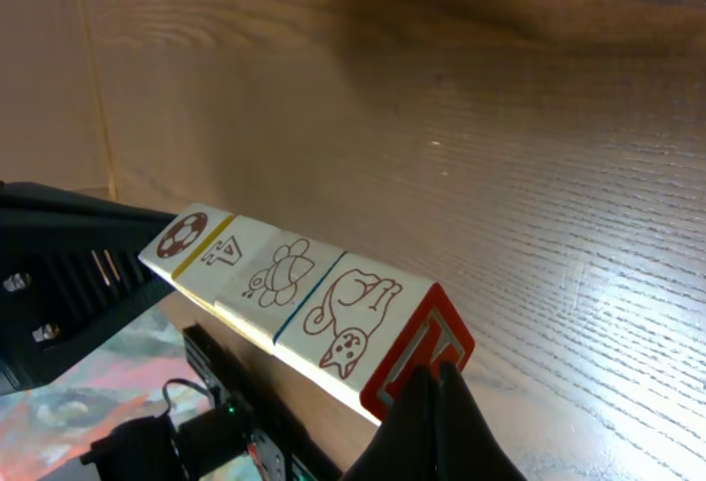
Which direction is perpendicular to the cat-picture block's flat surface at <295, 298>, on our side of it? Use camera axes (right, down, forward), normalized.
[-0.46, -0.63, -0.63]
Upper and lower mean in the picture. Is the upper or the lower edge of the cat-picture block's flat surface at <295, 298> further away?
Upper
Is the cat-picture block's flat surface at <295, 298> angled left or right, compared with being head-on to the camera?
Left
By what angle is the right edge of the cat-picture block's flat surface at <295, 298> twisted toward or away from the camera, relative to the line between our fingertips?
Toward by 21°
